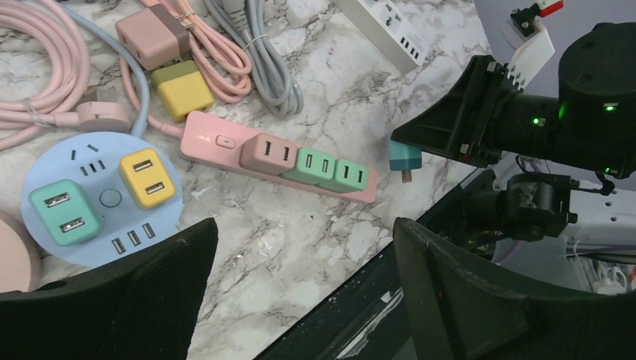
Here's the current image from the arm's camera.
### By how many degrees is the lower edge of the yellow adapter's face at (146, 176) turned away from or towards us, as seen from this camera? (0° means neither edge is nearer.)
8° towards

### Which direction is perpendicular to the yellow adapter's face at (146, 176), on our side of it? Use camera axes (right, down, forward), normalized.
(0.53, -0.12, -0.84)

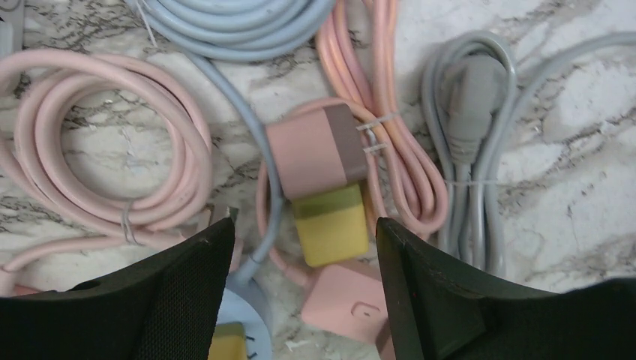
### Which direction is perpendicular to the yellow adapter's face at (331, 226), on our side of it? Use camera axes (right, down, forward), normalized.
(0.12, 0.19, -0.97)

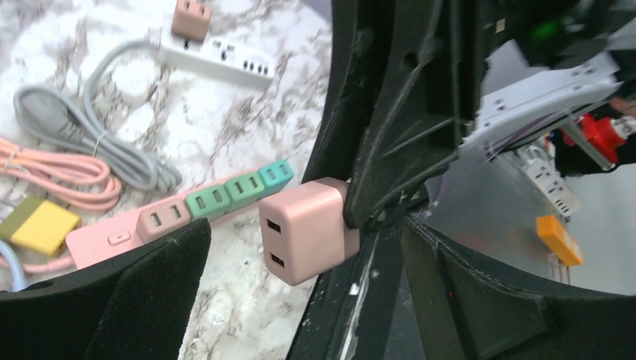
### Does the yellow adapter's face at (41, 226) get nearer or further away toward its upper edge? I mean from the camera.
further away

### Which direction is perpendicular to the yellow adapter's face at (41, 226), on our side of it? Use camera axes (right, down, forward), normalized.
(0.49, -0.38, -0.79)

